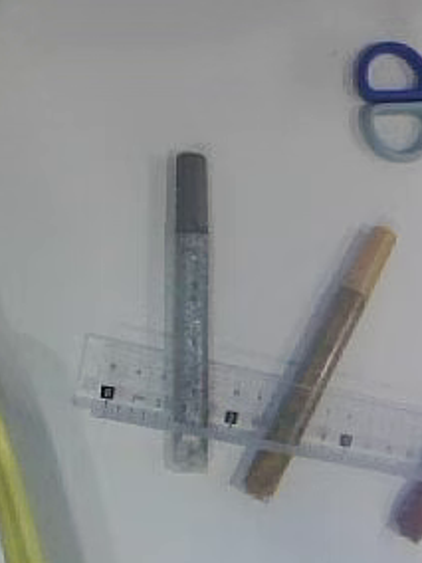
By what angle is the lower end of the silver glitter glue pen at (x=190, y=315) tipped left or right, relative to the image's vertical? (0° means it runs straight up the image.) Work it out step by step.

Ends: lower (x=187, y=470); upper (x=193, y=153)
Result: Left by 1 degree

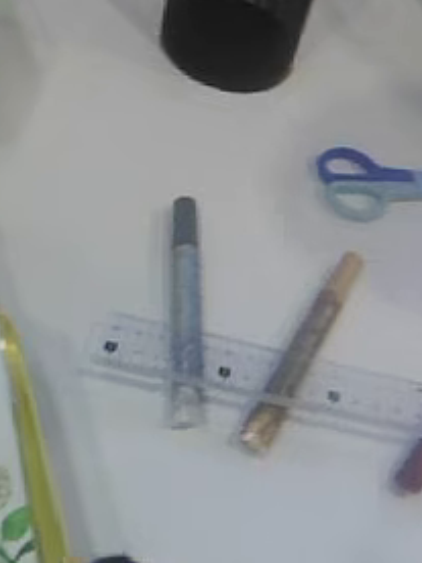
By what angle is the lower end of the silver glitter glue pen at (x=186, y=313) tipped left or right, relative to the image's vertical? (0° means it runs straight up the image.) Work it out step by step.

Ends: lower (x=187, y=427); upper (x=185, y=198)
Result: Right by 1 degree

